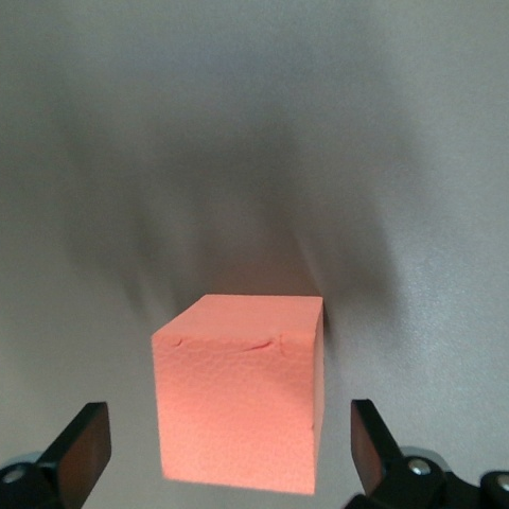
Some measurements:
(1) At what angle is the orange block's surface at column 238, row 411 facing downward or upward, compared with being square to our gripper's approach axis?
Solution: Down by 1°.
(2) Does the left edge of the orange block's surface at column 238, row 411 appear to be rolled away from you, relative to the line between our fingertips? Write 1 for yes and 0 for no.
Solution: 1
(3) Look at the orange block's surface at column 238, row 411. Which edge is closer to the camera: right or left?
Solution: Right.
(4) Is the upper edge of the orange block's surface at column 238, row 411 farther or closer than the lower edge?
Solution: Closer.
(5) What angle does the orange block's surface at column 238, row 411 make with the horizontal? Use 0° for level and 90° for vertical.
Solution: 2°.
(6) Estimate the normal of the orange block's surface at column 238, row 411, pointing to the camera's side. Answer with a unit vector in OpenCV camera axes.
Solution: x=-0.23, y=0.12, z=-0.97
